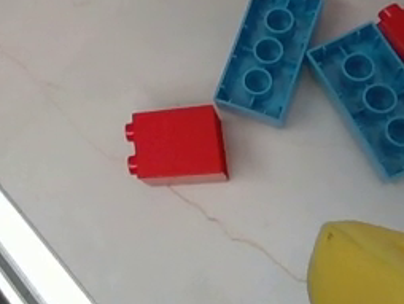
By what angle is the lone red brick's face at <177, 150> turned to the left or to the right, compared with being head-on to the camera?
11° left.
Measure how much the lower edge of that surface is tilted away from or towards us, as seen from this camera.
8° towards.
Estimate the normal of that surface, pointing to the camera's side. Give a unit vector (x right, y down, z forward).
[-0.16, -0.13, -0.98]
